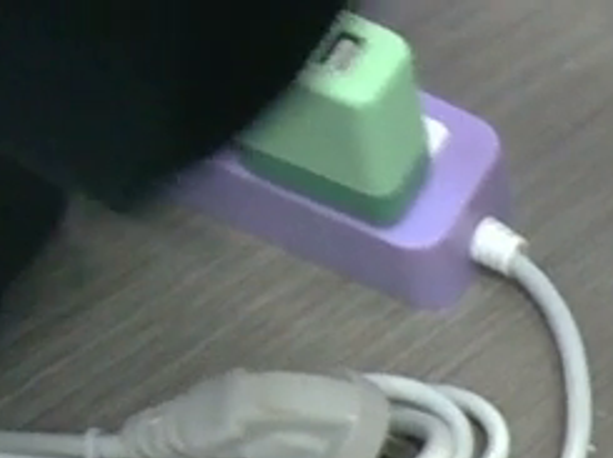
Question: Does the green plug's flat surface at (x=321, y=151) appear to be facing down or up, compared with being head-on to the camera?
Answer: Down

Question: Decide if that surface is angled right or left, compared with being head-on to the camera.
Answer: Left

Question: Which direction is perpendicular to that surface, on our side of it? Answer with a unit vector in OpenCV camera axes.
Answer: (-0.46, 0.74, -0.49)

